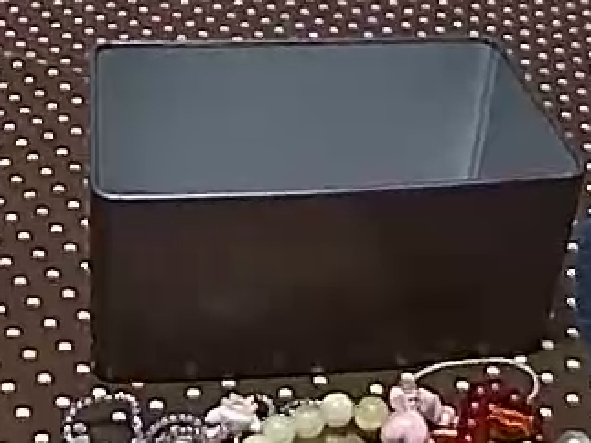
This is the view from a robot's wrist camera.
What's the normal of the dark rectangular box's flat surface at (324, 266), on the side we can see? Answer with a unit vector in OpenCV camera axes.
(0.18, 0.57, -0.81)
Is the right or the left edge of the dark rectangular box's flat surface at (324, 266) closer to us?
The left edge.
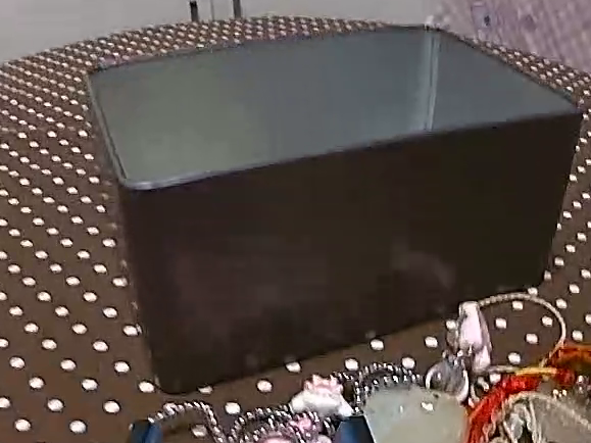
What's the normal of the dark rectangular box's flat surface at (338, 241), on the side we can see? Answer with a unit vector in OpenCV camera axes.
(0.39, 0.50, -0.77)
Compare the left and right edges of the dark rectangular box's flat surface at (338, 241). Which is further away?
The right edge.
